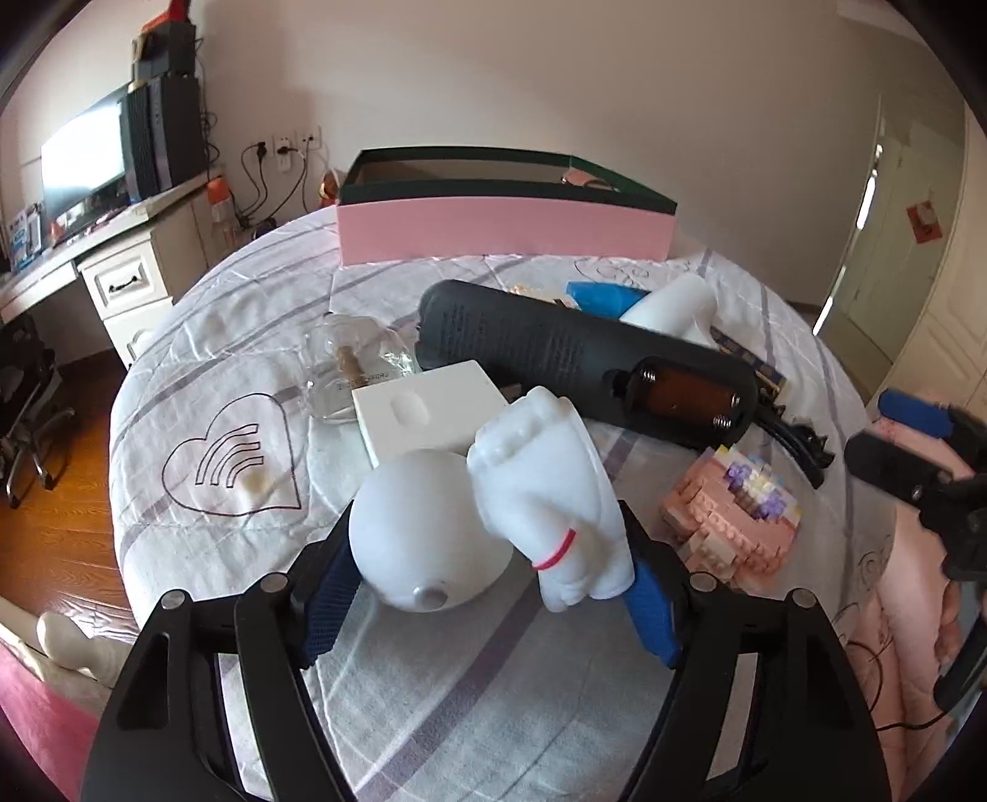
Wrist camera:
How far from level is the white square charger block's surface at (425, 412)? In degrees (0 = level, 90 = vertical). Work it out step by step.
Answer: Normal (right, down, forward): x=0.09, y=-0.72, z=-0.69
Up: x=0.08, y=-0.72, z=-0.69
Result: 1°
